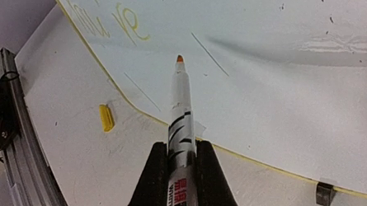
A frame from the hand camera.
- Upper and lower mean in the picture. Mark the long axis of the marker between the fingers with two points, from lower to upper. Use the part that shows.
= 180,205 and 181,55
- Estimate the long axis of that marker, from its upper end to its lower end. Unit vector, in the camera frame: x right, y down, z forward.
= (0.00, 0.67, -0.75)
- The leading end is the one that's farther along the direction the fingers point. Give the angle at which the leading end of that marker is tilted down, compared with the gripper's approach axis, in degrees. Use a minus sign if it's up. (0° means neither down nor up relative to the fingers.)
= 4
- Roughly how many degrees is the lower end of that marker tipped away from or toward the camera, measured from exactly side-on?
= 47° toward
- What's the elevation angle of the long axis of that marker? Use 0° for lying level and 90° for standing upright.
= 23°
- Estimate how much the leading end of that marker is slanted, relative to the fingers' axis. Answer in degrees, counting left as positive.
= 0
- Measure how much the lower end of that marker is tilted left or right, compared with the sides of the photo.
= 0°
